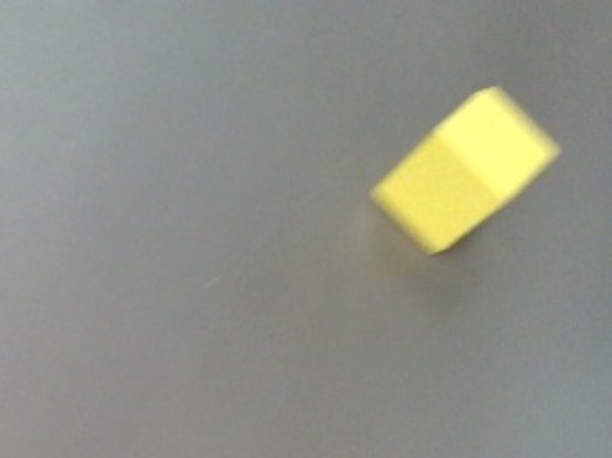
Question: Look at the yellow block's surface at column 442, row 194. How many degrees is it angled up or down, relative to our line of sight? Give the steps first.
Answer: Normal (right, down, forward): [-0.41, 0.33, -0.85]
Result: Down by 19 deg

